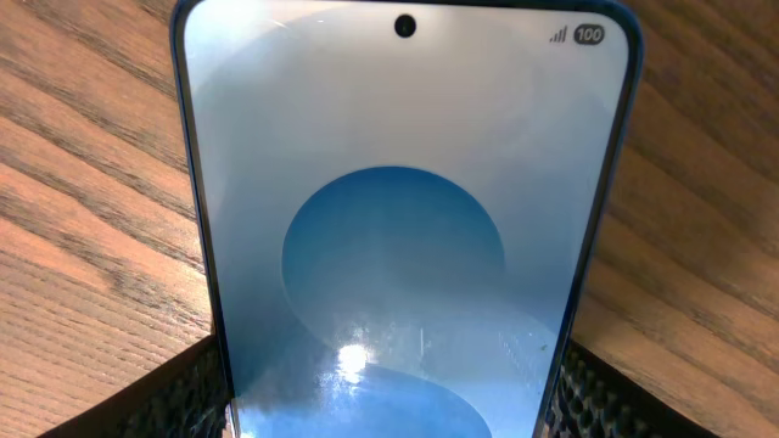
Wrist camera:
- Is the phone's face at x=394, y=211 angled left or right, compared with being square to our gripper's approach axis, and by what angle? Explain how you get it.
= Normal (right, down, forward): [-0.04, 0.38, -0.92]
Fingers: [0.01, -0.44, 0.90]
Result: Left by 2°.
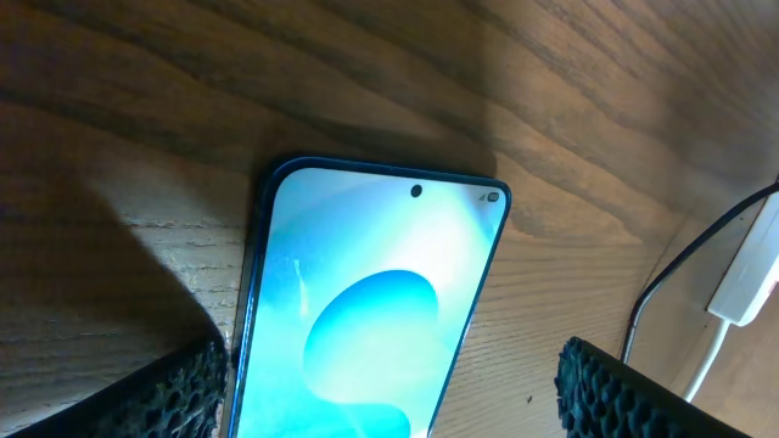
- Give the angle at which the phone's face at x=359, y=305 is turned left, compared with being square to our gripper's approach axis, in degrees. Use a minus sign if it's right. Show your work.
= Normal (right, down, forward): [0.51, 0.38, -0.77]
Fingers: [0.01, -0.44, 0.90]
Result: -31
